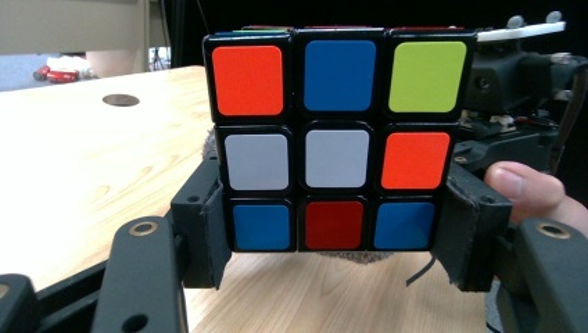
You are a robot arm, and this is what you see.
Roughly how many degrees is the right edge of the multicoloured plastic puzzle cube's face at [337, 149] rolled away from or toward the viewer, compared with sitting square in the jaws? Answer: 1° toward
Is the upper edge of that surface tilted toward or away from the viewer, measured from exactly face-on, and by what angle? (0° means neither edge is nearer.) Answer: 20° toward
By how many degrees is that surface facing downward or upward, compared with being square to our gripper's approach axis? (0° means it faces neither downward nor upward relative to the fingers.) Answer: 5° down
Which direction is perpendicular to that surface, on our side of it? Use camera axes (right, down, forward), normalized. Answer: [-0.02, 0.40, -0.92]
